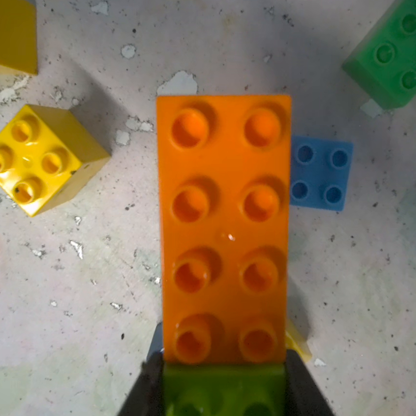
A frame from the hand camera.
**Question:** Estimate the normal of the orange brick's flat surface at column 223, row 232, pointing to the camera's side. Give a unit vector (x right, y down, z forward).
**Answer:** x=-0.01, y=0.21, z=-0.98

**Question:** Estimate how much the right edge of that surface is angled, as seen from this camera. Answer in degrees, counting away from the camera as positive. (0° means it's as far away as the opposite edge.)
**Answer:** 2

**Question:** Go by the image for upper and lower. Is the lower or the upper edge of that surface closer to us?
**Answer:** Upper

